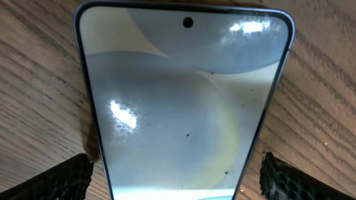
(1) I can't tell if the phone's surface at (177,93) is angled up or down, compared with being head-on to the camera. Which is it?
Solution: down
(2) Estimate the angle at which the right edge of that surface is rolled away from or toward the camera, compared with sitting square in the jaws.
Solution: away by 3 deg
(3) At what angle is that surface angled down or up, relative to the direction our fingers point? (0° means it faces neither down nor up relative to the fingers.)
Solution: down by 3 deg
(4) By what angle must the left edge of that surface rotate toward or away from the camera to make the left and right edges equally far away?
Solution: turn it away from the camera by 3 deg
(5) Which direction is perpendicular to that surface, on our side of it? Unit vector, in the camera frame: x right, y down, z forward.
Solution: x=0.04, y=0.48, z=-0.87
